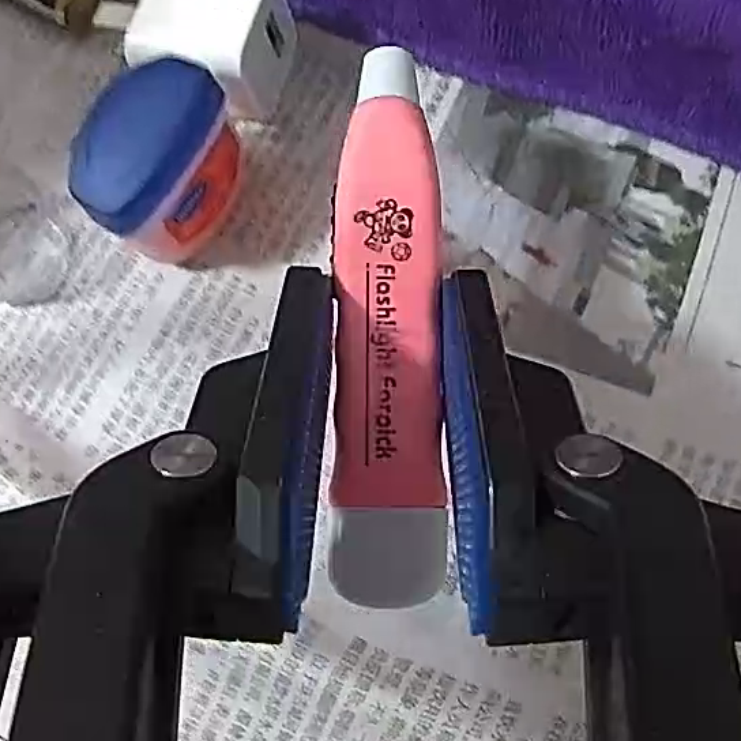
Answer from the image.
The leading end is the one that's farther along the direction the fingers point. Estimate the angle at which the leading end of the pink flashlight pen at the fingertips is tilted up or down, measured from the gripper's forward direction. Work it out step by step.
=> Ends: upper 386,48; lower 387,608
Axis, lower to upper (right, down, forward): [0.01, -0.97, 0.26]
Fingers: [0.02, -0.57, 0.82]
Result: Up by 41°
